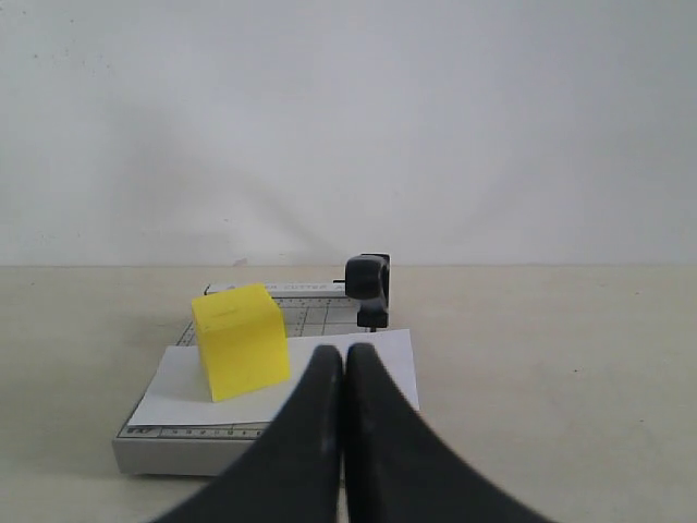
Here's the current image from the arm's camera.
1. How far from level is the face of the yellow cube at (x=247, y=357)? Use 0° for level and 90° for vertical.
90°.
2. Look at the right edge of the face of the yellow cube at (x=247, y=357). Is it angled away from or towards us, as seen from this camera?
Away from us.
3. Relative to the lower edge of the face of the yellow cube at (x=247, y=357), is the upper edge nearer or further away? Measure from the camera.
Nearer.
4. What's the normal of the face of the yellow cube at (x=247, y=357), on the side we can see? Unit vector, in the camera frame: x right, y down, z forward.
x=0.41, y=0.37, z=-0.83
